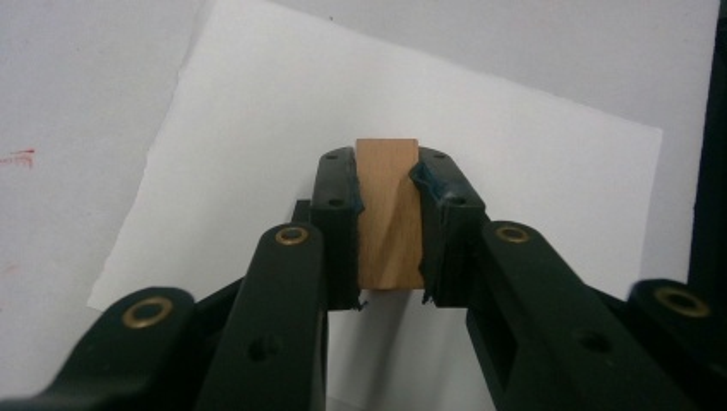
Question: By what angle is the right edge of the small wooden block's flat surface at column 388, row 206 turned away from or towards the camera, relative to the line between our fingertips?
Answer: Away by 4 deg.

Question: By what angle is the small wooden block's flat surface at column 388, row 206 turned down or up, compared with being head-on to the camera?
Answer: Up by 12 deg.

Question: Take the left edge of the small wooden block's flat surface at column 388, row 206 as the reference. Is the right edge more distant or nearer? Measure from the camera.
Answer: More distant.

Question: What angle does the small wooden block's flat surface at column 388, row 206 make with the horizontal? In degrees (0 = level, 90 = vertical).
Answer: 3 deg.

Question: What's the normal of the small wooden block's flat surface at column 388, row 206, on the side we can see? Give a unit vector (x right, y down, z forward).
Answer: (0.08, -0.21, -0.98)

